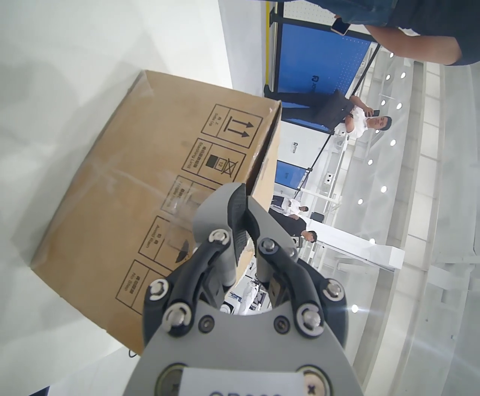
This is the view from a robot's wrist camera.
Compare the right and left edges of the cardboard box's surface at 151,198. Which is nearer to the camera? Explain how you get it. Normal (right, down, forward): (-0.14, -0.26, -0.96)
Result: Right.
